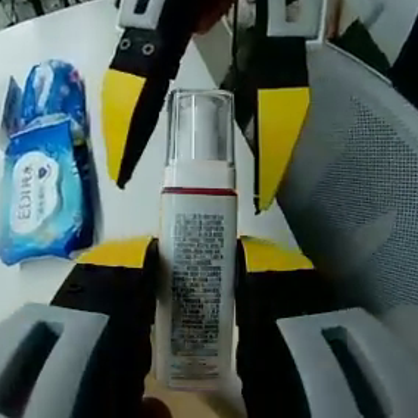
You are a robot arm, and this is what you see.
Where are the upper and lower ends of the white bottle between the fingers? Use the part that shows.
(202,90) and (191,390)
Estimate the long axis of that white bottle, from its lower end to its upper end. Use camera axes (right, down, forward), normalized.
(0.02, -0.98, 0.19)
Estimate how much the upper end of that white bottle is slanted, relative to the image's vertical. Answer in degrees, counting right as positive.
2
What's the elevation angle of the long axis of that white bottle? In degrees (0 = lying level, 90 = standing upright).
12°.
